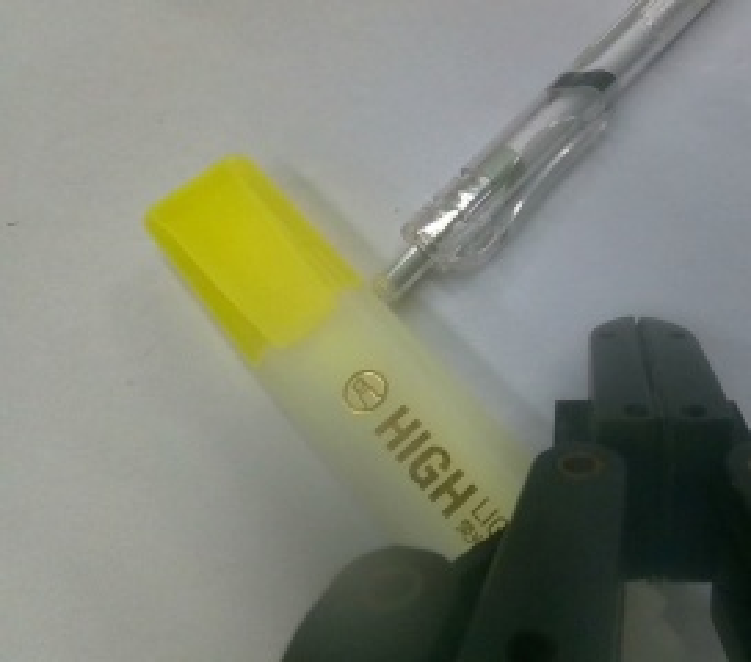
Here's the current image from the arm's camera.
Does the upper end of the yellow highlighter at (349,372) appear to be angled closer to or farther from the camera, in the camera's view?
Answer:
farther
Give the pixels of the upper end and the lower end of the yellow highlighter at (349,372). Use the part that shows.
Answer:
(182,186) and (496,533)
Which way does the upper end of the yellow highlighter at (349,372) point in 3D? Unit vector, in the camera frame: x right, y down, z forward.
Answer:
[-0.60, -0.67, 0.43]
